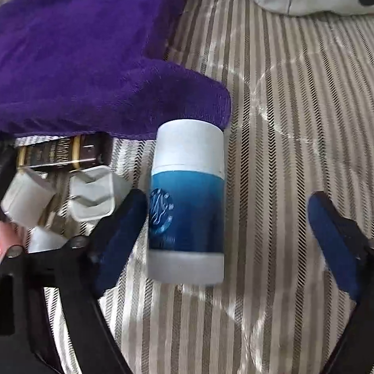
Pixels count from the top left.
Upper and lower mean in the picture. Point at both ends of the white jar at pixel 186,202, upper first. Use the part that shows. 191,119 and 185,284
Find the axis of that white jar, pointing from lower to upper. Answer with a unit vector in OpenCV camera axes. [0.05, -0.97, 0.23]
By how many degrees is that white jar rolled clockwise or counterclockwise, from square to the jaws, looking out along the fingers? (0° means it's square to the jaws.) 0 degrees
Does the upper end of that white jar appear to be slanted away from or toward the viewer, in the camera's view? away
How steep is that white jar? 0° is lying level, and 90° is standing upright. 1 degree
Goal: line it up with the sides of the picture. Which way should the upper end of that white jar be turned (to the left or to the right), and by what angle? turn it left by 2 degrees
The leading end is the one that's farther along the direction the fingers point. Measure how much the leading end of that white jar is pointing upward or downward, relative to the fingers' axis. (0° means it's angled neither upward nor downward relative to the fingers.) up by 48 degrees
